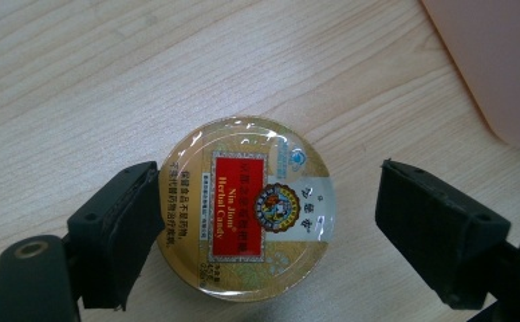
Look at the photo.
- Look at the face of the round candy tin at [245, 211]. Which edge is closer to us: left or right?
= the left edge
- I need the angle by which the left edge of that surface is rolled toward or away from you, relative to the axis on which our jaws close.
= 7° toward me
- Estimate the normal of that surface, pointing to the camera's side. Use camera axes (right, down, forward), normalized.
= [0.20, -0.05, -0.98]
